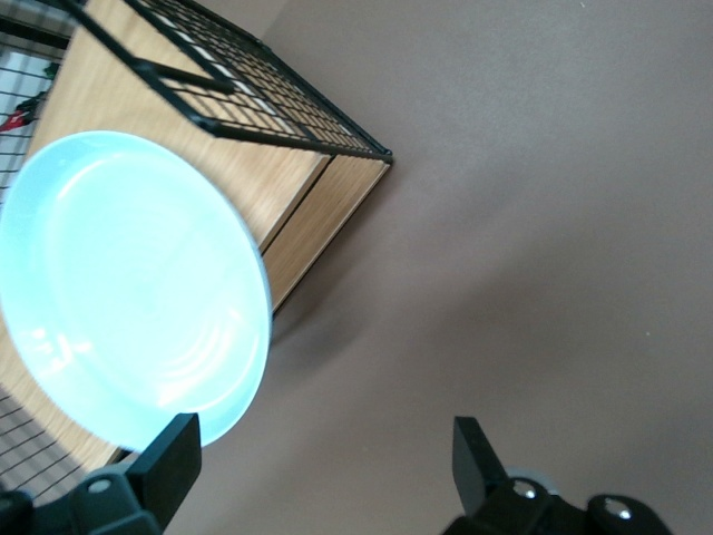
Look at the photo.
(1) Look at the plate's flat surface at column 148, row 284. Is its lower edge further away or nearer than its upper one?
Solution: Further away.
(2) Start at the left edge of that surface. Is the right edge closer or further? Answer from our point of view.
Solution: Closer.
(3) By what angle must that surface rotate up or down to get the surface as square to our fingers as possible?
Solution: Turn it 7 degrees up.
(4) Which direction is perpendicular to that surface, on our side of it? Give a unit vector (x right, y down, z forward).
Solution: [-0.27, 0.23, -0.94]
